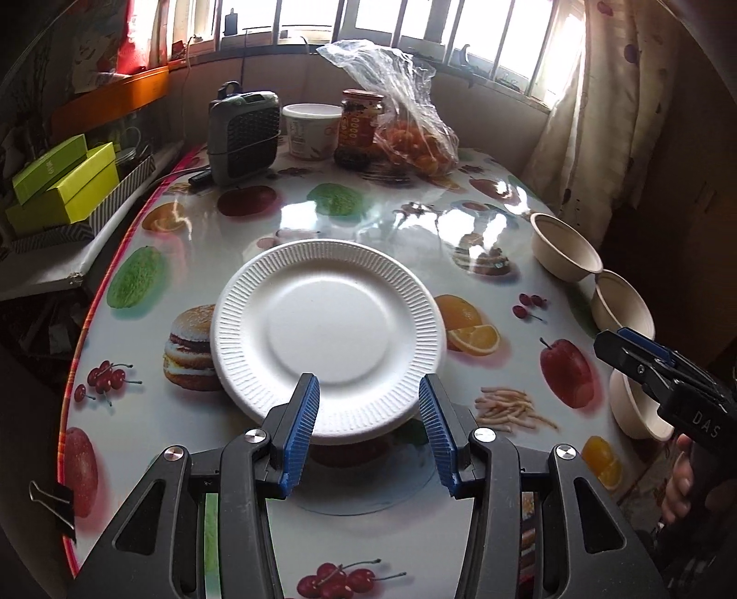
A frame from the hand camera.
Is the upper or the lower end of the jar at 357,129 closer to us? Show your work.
Ends: upper 364,90; lower 351,169
Axis, lower to upper (right, down, forward): [0.16, -0.64, -0.75]
Result: The upper end.
